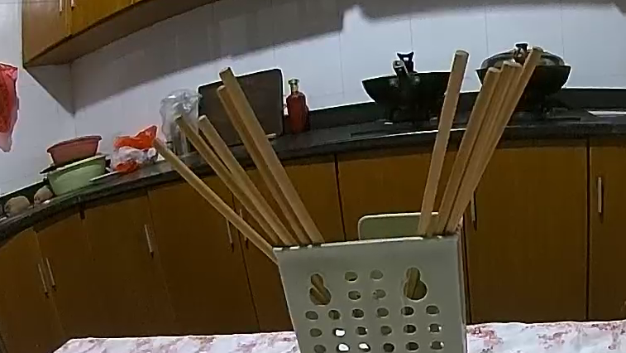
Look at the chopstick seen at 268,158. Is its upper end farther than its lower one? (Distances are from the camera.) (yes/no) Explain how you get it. Ends: upper 220,71; lower 319,244
Axis, lower to upper (right, down, forward): [-0.45, -0.79, -0.42]
Result: no
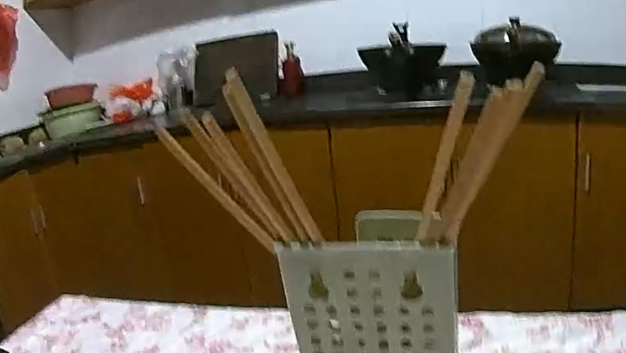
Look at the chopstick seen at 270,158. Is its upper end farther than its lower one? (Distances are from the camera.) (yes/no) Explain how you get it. Ends: upper 227,70; lower 316,245
Axis, lower to upper (right, down, forward): [-0.39, -0.79, -0.47]
Result: no
